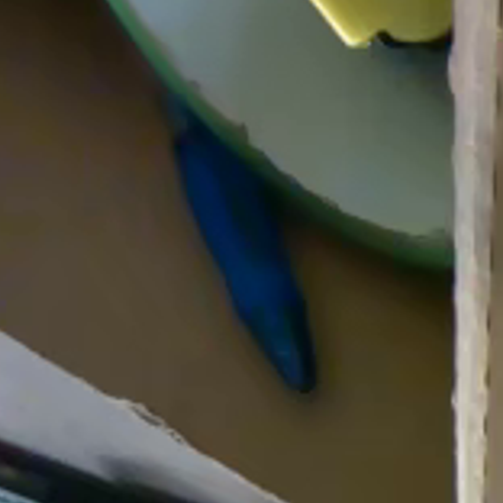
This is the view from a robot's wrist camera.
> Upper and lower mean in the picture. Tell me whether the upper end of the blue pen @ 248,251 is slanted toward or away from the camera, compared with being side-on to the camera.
away from the camera
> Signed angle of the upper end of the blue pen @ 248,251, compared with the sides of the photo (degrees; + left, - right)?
24
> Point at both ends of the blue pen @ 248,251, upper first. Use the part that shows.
179,97 and 309,391
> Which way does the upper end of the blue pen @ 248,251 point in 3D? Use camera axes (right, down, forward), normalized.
x=-0.24, y=-0.77, z=0.59
